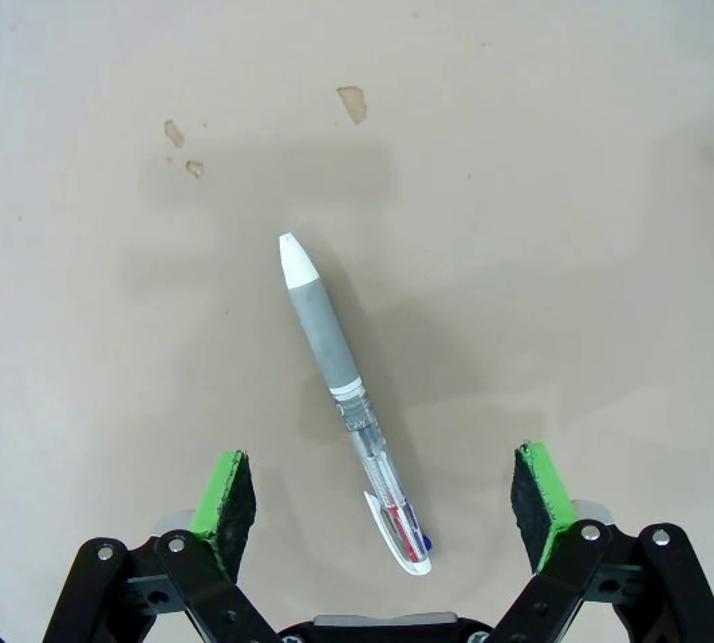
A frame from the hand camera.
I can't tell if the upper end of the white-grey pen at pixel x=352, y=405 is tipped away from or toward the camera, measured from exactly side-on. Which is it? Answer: Toward the camera
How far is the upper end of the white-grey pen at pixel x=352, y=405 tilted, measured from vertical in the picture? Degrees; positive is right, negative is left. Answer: -21
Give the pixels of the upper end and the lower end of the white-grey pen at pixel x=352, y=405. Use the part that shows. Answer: x=287, y=234 and x=420, y=575
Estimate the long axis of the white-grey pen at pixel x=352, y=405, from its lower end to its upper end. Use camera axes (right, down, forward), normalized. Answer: [-0.32, -0.91, -0.28]
